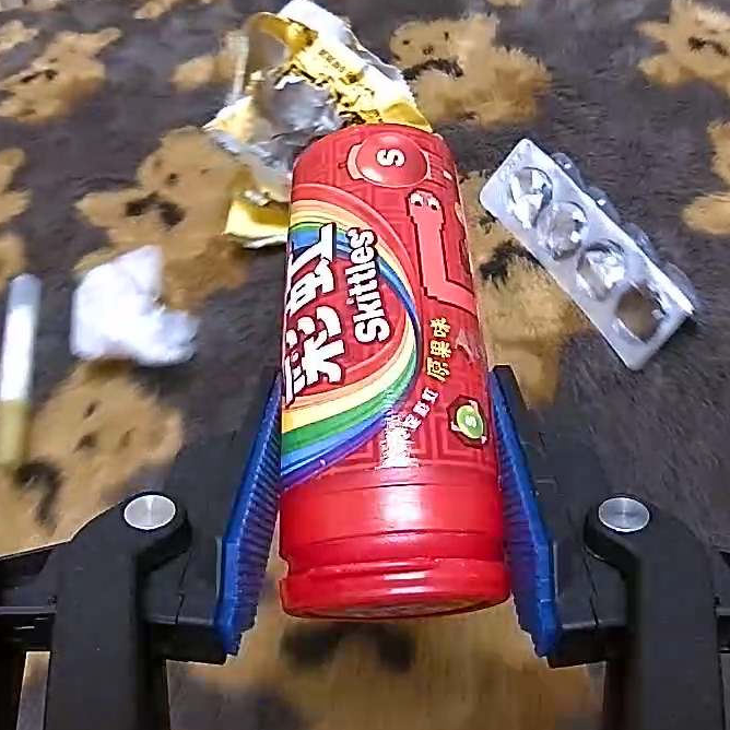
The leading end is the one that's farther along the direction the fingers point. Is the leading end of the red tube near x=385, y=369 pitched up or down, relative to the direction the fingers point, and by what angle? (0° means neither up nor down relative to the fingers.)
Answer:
Up by 38°
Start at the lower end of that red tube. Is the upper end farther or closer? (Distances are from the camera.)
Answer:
Farther
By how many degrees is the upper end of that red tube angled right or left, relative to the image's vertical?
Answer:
Left by 2°
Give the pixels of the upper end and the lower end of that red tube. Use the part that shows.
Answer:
x=377, y=117 and x=393, y=619
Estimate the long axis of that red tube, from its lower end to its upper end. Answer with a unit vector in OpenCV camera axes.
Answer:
x=-0.01, y=-0.91, z=0.42
